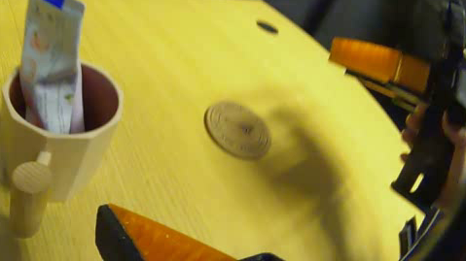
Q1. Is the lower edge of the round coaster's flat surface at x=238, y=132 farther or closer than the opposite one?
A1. closer

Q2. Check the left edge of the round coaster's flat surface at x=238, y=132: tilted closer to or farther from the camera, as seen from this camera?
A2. closer

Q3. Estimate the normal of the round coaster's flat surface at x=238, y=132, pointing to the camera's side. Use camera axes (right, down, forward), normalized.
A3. (0.53, -0.58, -0.62)

